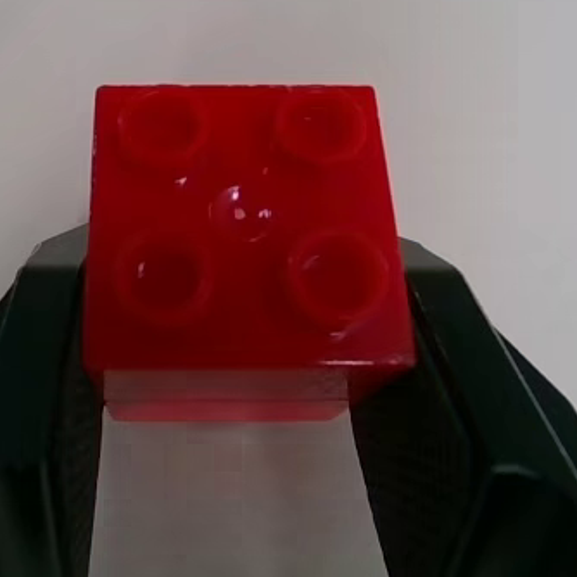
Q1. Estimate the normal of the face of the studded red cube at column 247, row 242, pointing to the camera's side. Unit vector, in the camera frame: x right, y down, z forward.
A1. [0.15, -0.29, -0.94]

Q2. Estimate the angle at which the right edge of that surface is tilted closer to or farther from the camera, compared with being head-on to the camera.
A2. farther by 6°

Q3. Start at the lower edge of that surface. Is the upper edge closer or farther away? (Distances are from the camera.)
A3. farther away

